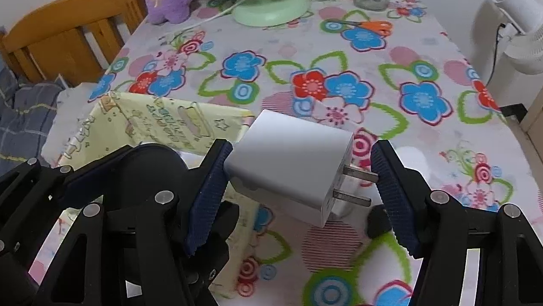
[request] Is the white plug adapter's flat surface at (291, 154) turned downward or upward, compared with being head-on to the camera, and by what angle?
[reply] Upward by 34 deg
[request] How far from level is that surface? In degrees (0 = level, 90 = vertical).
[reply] 3 deg
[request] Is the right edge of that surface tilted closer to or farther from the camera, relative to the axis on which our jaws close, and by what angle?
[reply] Closer to the camera by 6 deg
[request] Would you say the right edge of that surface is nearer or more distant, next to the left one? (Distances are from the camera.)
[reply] Nearer
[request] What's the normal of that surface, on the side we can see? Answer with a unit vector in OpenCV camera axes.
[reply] (-0.18, -0.55, -0.81)
